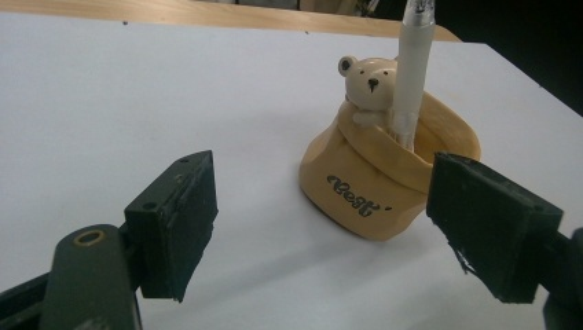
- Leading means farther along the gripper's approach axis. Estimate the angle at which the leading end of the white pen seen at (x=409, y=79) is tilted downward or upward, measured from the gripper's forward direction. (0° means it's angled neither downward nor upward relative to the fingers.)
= Down by 58 degrees
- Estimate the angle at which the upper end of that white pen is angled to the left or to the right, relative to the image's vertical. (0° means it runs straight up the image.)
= Right by 8 degrees
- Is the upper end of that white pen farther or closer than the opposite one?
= Closer
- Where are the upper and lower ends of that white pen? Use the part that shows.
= (x=421, y=0) and (x=399, y=149)
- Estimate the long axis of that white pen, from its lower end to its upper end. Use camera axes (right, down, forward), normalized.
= (-0.17, -0.64, -0.75)
